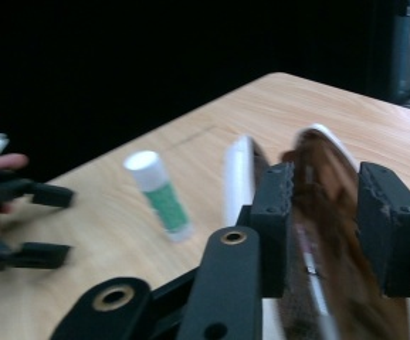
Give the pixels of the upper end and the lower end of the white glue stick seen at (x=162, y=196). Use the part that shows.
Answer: (x=138, y=152) and (x=185, y=238)
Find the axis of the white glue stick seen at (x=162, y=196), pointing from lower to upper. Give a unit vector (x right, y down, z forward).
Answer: (-0.29, -0.77, -0.56)
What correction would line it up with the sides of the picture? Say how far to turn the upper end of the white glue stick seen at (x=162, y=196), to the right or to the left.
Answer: turn it 28° right
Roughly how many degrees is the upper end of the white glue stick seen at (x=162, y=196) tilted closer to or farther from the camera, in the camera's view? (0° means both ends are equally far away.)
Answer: 36° closer
